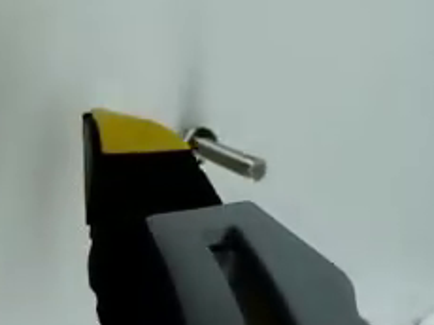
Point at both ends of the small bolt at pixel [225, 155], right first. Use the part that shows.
[264, 175] and [185, 134]
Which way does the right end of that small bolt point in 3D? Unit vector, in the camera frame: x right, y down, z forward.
x=0.47, y=0.29, z=-0.84
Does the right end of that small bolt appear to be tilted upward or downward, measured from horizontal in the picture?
Down
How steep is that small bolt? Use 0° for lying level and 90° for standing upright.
87°
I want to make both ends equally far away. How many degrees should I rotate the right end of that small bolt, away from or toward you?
Turn it away from me by 57°
